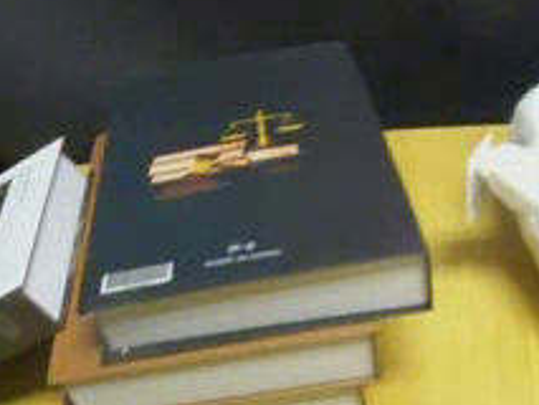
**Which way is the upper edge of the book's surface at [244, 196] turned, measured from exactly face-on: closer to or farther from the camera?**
Farther

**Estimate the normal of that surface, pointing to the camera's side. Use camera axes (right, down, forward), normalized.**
x=-0.19, y=-0.81, z=-0.56

